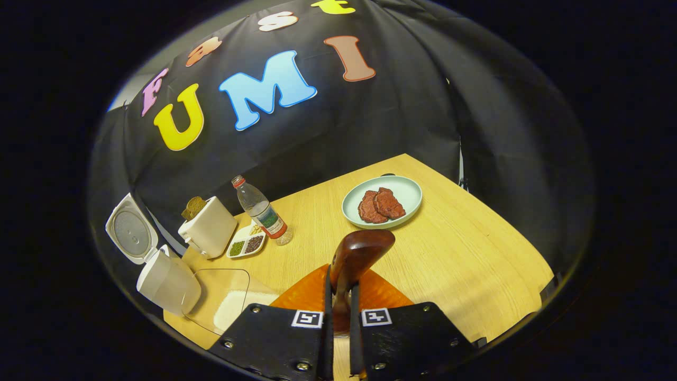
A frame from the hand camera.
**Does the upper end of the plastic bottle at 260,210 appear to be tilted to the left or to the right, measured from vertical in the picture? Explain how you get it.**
Ends: upper 235,177; lower 288,242
Result: to the left

